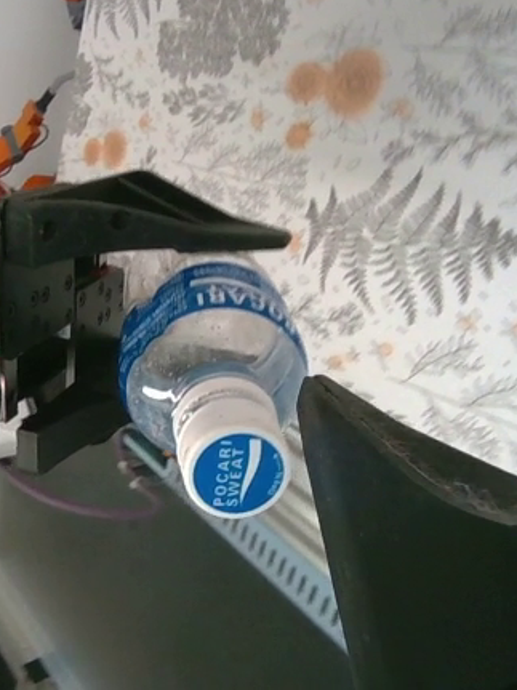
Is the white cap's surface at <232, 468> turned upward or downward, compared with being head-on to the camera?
down
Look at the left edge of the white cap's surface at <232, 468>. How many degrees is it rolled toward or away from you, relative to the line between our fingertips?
toward by 1°
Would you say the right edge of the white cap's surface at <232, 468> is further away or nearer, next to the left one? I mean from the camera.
further away
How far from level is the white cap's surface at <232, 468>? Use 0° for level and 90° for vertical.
52°
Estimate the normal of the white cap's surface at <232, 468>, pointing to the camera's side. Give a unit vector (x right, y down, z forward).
[0.17, 0.33, -0.93]
